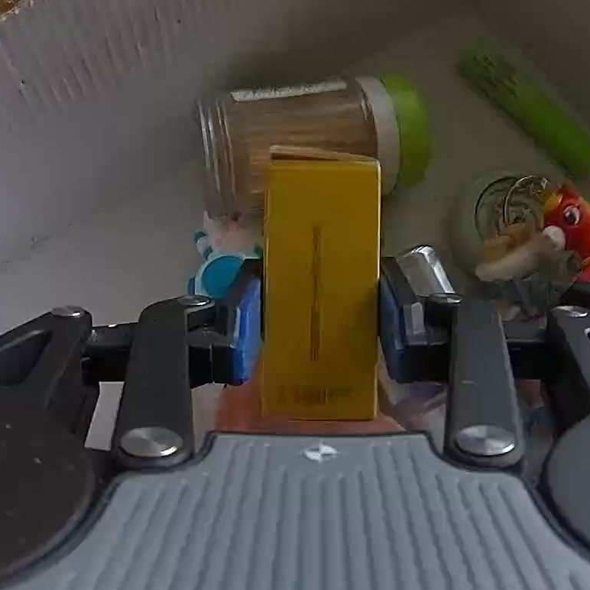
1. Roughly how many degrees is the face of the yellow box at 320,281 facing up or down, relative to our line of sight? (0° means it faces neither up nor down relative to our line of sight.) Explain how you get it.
Normal (right, down, forward): (-0.07, -0.02, -1.00)
Result: 3° up
